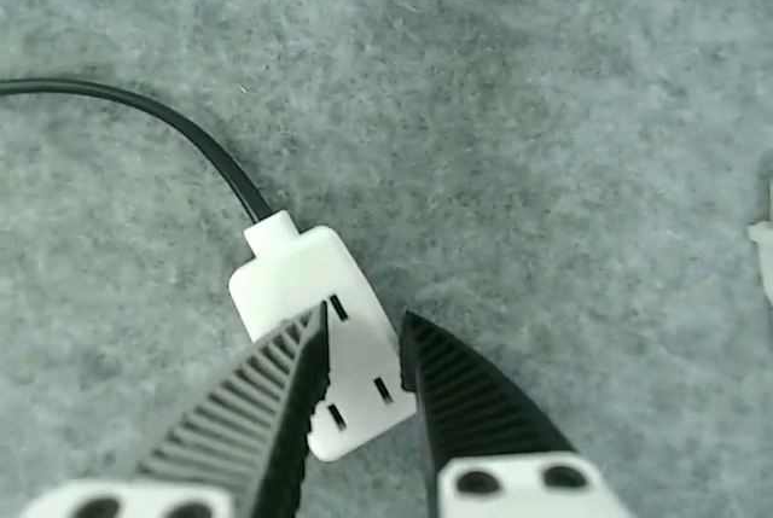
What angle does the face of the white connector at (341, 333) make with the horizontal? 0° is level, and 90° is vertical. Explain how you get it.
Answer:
Normal (right, down, forward): x=0.08, y=0.05, z=-1.00
Up: x=0.16, y=0.08, z=-0.98
Result: 5°.
